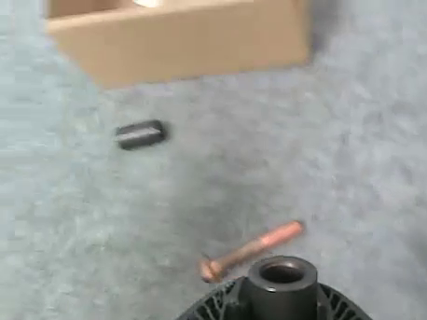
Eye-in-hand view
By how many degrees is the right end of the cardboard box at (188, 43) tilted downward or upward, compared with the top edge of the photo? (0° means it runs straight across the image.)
upward by 4 degrees
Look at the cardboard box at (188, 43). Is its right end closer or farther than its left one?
closer
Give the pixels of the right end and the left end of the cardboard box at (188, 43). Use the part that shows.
(309, 35) and (53, 54)
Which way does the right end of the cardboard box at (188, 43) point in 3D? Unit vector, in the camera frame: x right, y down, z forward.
(0.96, -0.06, -0.29)
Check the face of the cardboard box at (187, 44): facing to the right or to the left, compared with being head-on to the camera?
to the left
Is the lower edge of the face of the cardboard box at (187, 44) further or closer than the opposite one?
further
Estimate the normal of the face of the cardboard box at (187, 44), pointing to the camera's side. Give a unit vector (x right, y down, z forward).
(-0.08, 0.88, -0.46)
